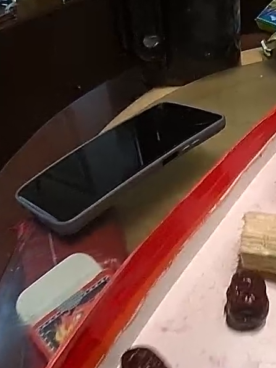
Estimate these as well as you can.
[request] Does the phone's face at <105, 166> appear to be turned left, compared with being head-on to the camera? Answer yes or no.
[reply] yes
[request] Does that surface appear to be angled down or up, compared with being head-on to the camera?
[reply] up
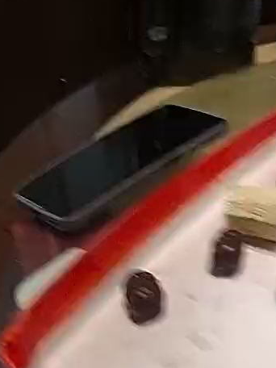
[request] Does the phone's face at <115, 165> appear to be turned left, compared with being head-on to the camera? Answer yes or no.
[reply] yes
